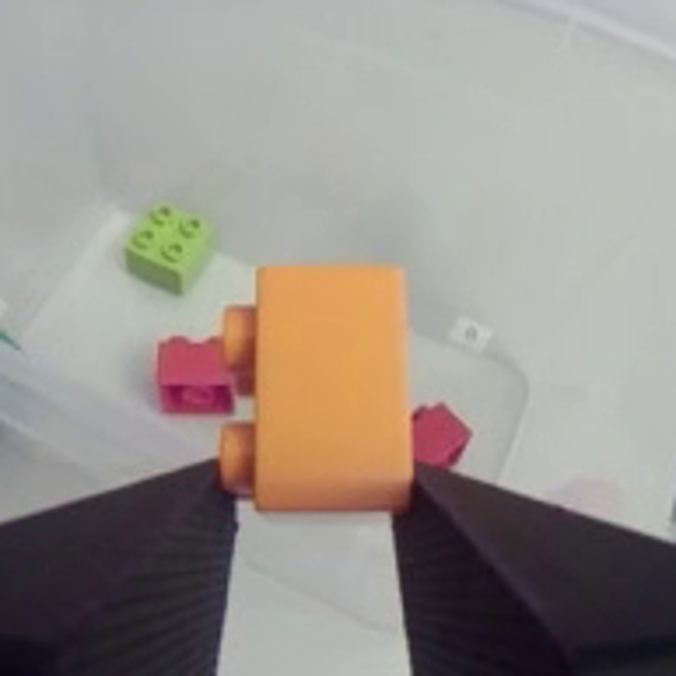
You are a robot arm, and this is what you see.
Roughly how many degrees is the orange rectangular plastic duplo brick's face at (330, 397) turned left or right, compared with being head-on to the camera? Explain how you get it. Normal (right, down, forward): (0.02, -0.29, -0.96)
Result: 1° right.
